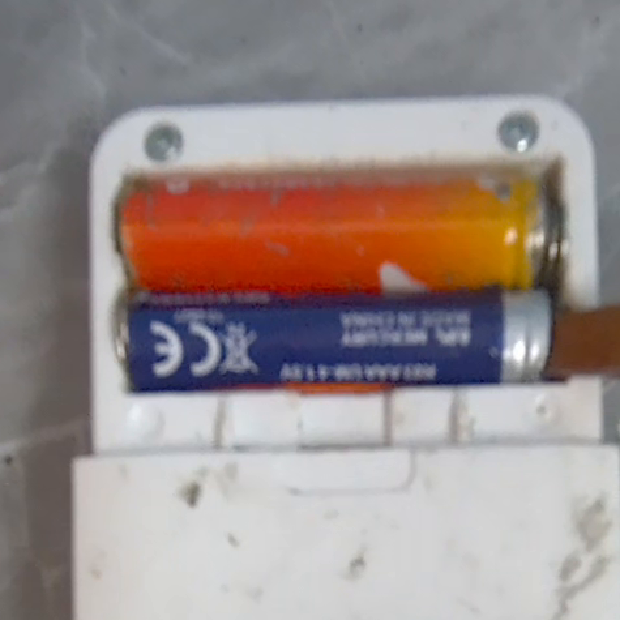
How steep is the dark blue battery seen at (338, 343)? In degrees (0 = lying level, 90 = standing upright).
1°.
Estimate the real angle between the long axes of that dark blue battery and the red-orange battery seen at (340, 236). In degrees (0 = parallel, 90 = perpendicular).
2°.
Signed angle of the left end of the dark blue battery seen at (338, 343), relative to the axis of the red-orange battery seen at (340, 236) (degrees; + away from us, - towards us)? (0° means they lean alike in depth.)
0
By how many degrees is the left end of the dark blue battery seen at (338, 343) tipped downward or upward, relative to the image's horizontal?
Downward by 1°.
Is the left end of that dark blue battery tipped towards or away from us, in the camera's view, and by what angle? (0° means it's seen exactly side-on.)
Away from us by 4°.
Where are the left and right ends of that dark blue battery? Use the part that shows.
(125, 347) and (549, 339)
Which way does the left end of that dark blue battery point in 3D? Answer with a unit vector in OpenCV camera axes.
(-1.00, 0.03, 0.09)
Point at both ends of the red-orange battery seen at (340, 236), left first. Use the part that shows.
(118, 234) and (558, 237)
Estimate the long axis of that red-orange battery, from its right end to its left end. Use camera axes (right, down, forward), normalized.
(-1.00, 0.00, 0.09)
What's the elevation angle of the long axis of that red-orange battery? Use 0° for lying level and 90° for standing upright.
2°.
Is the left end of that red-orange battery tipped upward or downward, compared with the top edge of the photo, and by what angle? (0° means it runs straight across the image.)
0°.
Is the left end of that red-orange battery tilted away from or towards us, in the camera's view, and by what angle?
Away from us by 3°.
